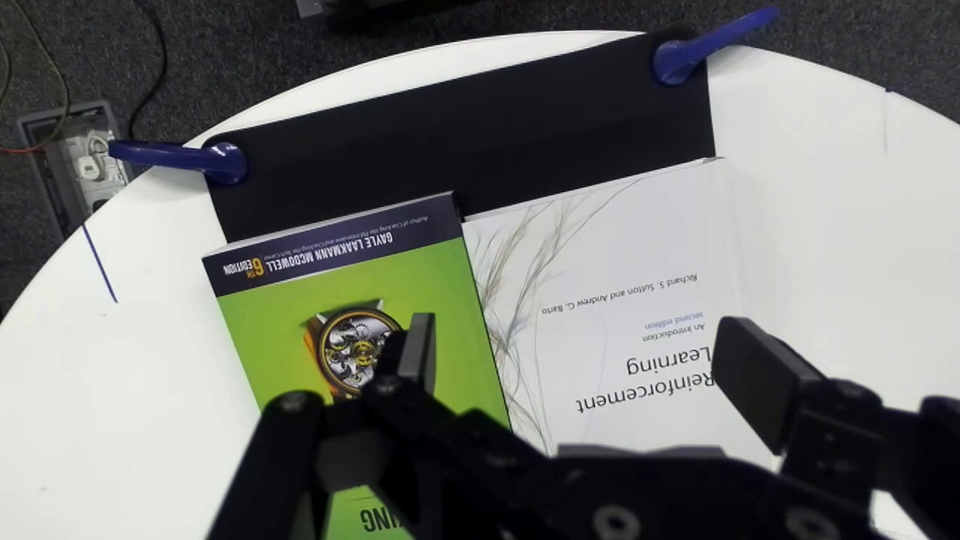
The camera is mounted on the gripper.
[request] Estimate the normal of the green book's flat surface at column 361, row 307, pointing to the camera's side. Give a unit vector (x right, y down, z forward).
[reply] x=0.01, y=0.20, z=-0.98
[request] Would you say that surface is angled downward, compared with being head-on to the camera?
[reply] yep
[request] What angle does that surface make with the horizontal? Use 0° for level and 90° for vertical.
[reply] 2 degrees
